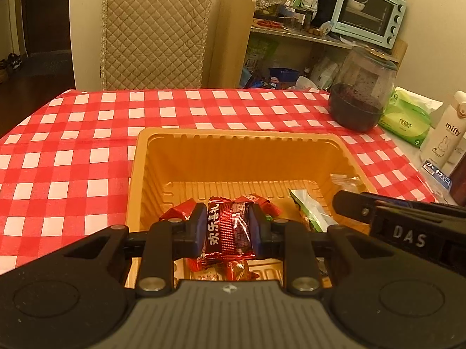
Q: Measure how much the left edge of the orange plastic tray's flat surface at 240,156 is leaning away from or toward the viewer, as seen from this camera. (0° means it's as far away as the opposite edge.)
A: toward the viewer by 15°
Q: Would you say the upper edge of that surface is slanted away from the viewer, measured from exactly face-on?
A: no
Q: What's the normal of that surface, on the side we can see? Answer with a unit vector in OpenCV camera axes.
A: (0.20, 0.50, -0.84)
